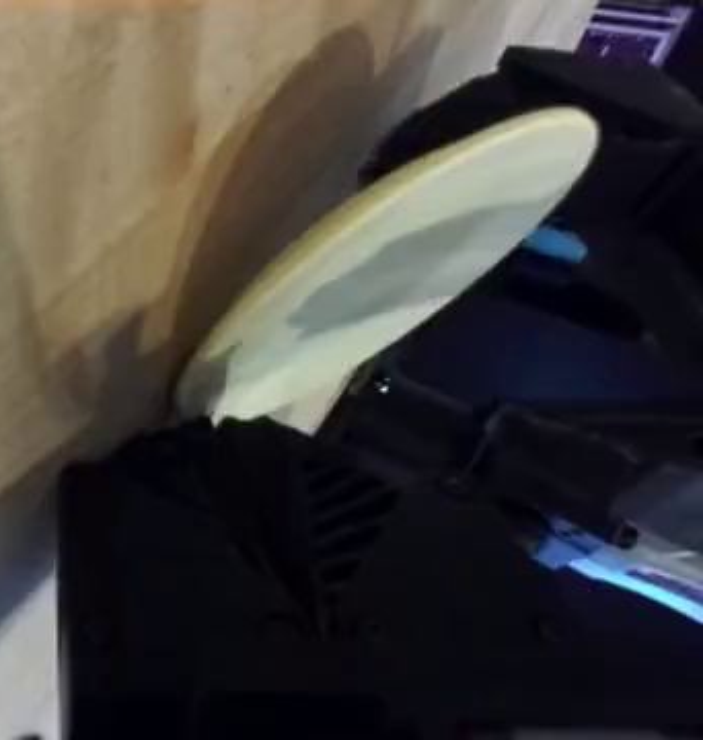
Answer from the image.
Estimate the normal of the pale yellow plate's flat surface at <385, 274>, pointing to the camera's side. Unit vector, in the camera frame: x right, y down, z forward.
(0.57, 0.80, -0.19)
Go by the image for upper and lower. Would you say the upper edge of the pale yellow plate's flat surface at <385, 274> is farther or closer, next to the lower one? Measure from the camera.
Closer
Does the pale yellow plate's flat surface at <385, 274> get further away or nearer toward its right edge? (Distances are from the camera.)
Further away
